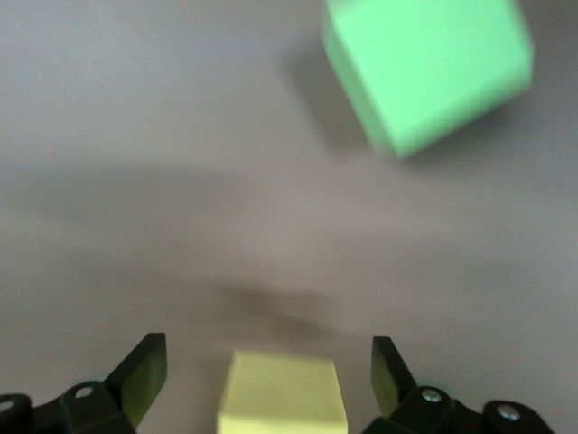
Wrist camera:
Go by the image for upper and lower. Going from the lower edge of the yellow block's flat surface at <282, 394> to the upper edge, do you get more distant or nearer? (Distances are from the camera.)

More distant.

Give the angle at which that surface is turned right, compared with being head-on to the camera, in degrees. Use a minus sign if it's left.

8

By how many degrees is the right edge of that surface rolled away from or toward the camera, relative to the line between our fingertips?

6 degrees away.

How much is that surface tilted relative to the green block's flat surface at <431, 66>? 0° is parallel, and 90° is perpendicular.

85 degrees.

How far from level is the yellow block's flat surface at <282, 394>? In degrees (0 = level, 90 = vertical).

89 degrees.

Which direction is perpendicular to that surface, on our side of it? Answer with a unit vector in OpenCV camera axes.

(0.09, -0.98, -0.17)

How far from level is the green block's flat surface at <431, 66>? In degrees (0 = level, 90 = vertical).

5 degrees.

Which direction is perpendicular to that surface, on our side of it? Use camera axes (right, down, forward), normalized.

(-0.07, 0.25, -0.96)

